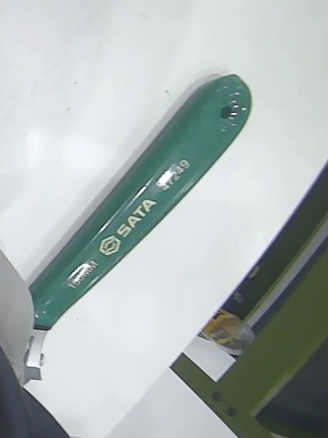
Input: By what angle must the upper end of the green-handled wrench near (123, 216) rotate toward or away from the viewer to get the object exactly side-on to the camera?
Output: Turn it toward the viewer by 5°.
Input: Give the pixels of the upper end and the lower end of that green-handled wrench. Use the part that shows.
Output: (242, 78) and (25, 320)
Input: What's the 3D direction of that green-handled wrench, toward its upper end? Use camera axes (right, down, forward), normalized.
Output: [0.62, -0.77, 0.12]
